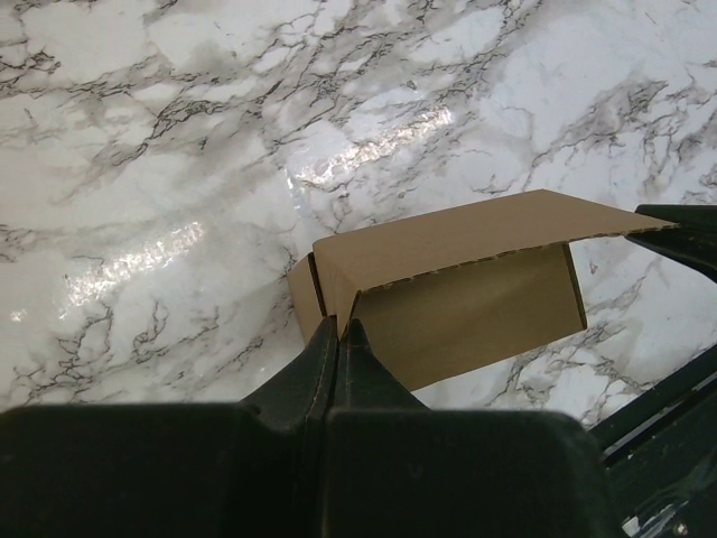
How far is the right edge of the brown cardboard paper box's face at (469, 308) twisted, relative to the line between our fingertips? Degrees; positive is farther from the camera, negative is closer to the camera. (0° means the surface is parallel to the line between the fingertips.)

14

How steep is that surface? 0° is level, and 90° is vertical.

5°

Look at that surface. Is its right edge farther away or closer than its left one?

farther away

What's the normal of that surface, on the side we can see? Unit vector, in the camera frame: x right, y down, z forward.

[0.23, -0.07, -0.97]

